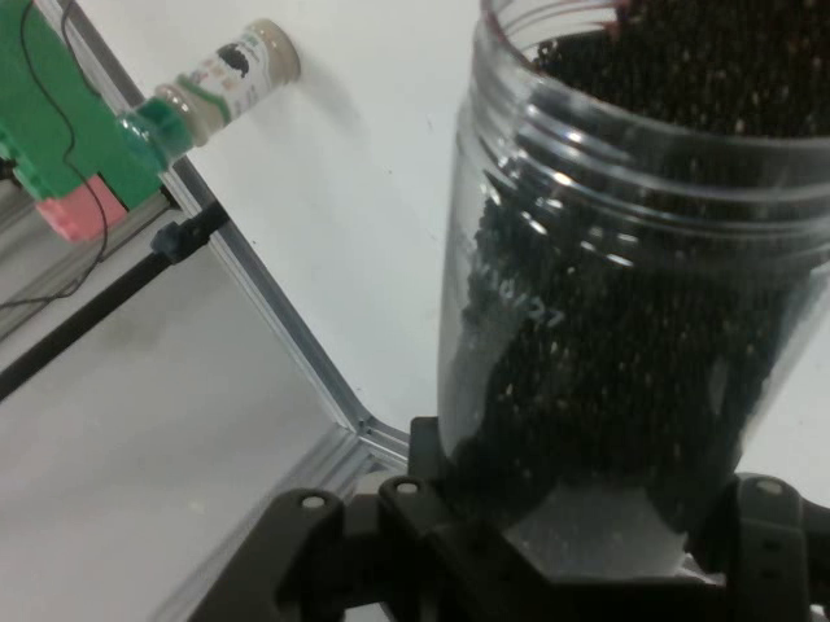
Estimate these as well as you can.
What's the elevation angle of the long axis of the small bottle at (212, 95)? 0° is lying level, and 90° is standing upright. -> 89 deg
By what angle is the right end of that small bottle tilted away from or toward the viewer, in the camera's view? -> away from the viewer by 23 deg
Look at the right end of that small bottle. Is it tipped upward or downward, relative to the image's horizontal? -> upward
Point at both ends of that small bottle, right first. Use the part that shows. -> (287, 36) and (135, 154)
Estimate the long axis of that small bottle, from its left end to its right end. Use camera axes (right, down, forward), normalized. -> [0.63, -0.67, 0.39]
